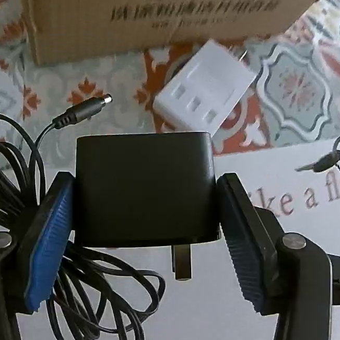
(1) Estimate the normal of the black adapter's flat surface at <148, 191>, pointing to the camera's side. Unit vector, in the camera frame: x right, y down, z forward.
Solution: [0.11, -0.15, -0.98]
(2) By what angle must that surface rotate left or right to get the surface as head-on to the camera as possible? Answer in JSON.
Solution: {"turn": "left", "degrees": 3}
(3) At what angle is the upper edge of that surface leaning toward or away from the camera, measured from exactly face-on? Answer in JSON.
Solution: {"direction": "away", "degrees": 5}
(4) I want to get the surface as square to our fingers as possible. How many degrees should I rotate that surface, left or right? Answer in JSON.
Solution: {"turn": "left", "degrees": 2}
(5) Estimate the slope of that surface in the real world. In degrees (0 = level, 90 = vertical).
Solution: 10 deg
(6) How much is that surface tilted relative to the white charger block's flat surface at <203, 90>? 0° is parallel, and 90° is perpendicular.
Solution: 8 deg
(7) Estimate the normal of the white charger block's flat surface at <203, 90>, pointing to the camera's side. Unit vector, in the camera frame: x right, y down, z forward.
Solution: [0.24, -0.20, -0.95]
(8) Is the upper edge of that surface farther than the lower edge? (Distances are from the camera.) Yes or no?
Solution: yes
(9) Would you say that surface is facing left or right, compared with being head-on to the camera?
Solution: right
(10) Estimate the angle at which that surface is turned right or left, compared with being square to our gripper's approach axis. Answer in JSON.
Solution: {"direction": "right", "degrees": 12}
